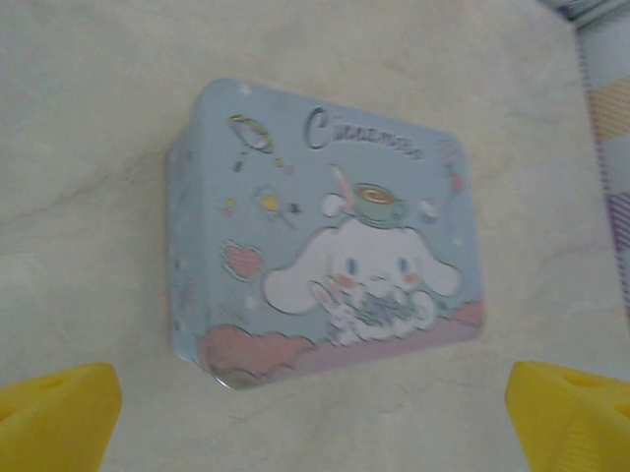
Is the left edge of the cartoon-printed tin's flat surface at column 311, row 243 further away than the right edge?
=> No.
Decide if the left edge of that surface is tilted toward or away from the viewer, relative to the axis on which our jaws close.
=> Toward.
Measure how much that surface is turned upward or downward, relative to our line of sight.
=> 9° up.
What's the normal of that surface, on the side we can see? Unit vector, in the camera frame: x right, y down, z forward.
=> x=0.55, y=-0.14, z=-0.82
